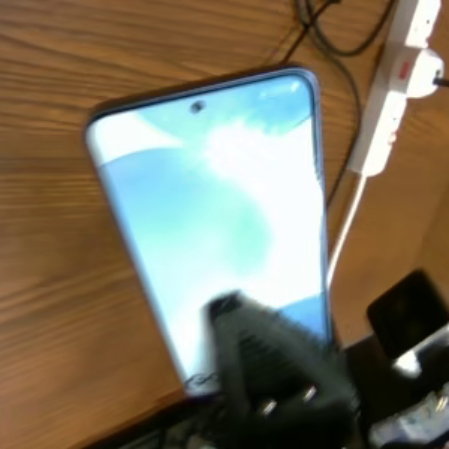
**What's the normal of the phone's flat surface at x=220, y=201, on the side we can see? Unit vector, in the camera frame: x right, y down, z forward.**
x=0.15, y=0.58, z=-0.80

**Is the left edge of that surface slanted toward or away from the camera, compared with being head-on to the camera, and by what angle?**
toward by 10°

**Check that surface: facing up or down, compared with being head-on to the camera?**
down

